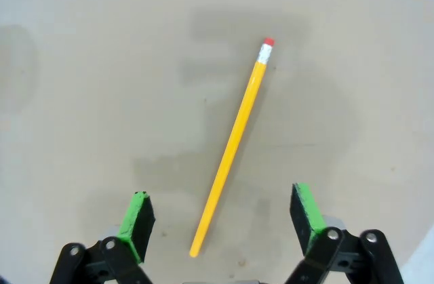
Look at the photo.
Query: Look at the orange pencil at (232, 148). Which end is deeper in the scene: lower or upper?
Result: the lower end
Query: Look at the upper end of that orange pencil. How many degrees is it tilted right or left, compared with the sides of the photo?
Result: right by 20 deg
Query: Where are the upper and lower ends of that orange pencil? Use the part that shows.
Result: (270, 38) and (191, 257)
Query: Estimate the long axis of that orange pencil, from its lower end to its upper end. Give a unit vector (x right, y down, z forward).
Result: x=0.30, y=-0.90, z=-0.30
